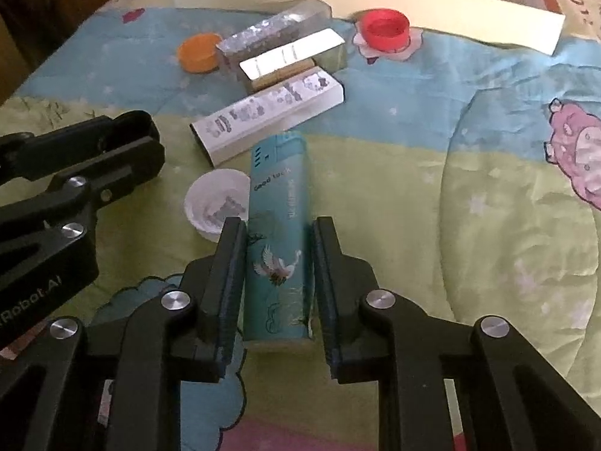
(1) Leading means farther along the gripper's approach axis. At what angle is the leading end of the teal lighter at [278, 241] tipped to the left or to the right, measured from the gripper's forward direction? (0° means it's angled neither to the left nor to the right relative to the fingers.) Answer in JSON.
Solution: {"direction": "right", "degrees": 1}
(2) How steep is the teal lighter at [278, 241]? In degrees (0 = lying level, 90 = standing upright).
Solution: 2°
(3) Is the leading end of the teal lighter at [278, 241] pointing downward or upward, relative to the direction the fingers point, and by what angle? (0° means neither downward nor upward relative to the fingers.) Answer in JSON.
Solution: {"direction": "up", "degrees": 30}
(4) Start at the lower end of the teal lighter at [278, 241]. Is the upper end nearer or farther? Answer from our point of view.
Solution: farther
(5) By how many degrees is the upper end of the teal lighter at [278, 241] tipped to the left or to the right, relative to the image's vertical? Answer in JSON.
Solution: {"direction": "right", "degrees": 2}
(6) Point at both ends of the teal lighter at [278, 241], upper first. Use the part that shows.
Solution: [281, 132] and [275, 349]
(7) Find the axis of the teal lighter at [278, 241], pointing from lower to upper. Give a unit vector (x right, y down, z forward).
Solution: (-0.01, -0.86, 0.51)
